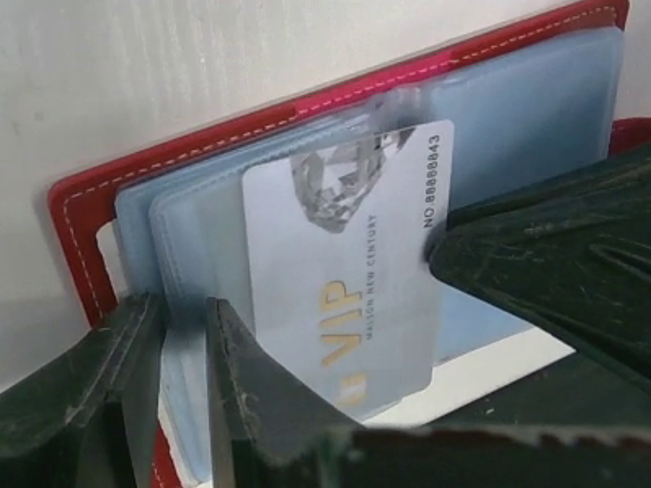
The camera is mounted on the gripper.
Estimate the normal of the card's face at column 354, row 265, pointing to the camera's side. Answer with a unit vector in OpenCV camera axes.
(0.49, 0.46, -0.74)
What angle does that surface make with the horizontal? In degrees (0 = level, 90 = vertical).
4°
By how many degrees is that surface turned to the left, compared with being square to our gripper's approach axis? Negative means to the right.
-22
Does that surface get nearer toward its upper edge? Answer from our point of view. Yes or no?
yes
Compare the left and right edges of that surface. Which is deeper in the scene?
the right edge
